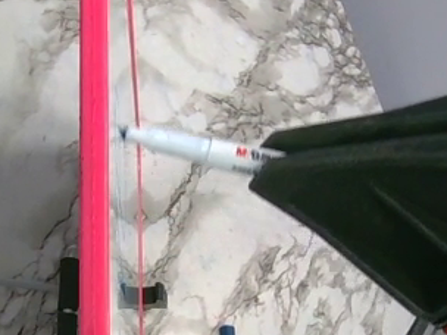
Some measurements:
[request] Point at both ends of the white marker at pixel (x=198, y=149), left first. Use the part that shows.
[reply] (x=119, y=132) and (x=279, y=167)
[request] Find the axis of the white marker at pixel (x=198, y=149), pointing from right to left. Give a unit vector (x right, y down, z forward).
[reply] (-0.97, -0.23, -0.04)
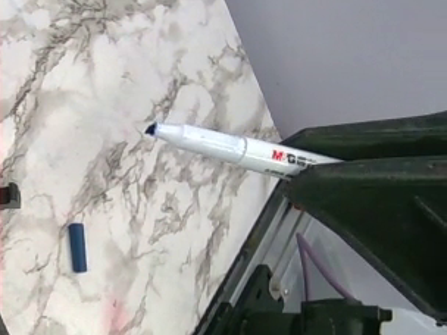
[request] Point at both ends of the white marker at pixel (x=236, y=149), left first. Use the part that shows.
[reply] (x=147, y=128) and (x=334, y=173)
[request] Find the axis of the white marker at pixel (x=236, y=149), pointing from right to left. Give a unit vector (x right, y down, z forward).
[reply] (-0.88, -0.24, -0.41)
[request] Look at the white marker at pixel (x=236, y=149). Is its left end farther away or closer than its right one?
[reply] closer
